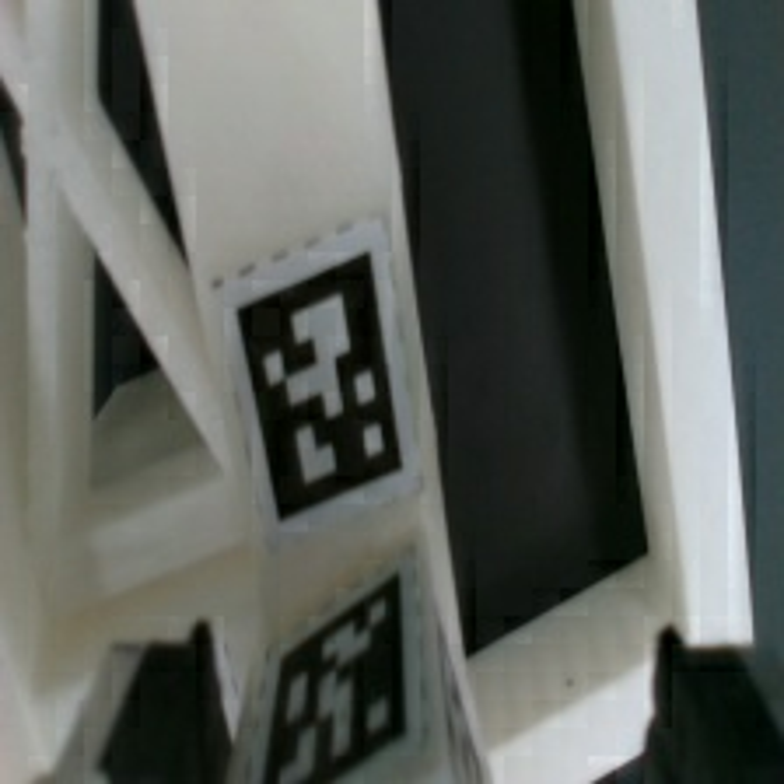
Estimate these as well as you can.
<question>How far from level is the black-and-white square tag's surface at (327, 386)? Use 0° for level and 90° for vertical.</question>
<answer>4°</answer>
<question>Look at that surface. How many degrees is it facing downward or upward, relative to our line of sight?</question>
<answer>18° down</answer>
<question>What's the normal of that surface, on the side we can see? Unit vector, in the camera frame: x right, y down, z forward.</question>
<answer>(-0.03, 0.32, -0.95)</answer>
